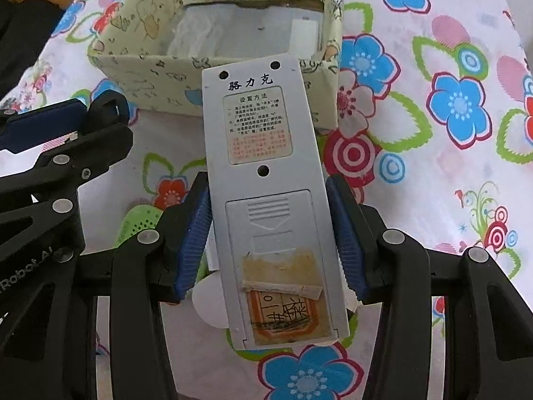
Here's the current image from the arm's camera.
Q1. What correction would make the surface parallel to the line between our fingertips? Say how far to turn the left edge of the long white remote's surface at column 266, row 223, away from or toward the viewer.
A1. Turn it toward the viewer by 5°.

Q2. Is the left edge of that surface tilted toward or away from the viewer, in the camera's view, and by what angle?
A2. Away from the viewer by 5°.

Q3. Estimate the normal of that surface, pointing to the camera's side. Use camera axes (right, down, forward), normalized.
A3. (-0.09, -0.11, -0.99)

